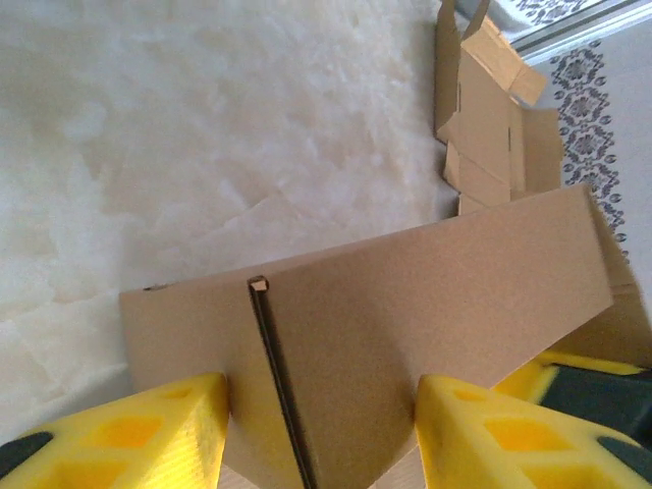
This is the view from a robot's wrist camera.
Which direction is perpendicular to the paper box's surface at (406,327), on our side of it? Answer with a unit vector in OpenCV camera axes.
[0.60, -0.13, -0.79]

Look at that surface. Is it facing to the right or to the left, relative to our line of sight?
right

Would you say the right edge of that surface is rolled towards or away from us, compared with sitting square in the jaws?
away

